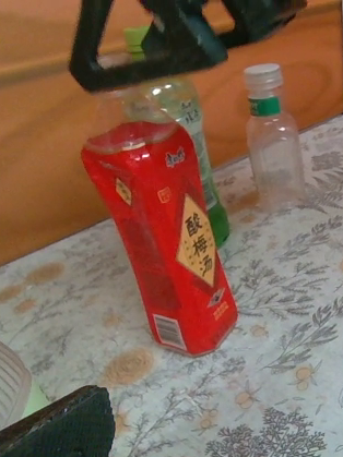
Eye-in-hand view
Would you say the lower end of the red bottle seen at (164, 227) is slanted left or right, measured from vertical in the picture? Right
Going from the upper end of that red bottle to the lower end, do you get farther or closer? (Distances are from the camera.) Farther
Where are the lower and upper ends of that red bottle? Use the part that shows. (204, 353) and (120, 90)
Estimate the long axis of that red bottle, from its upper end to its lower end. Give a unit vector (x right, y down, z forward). [0.25, 0.87, 0.43]
